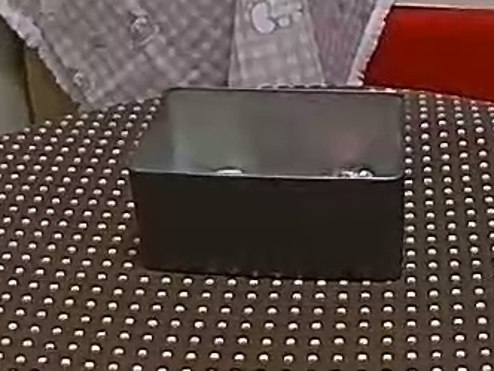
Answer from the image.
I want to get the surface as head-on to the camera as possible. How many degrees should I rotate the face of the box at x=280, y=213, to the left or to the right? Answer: turn it right by 8°
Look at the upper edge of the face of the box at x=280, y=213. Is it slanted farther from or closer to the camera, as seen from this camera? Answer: closer
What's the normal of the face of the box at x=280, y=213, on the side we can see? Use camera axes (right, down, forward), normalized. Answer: [-0.14, 0.56, -0.82]
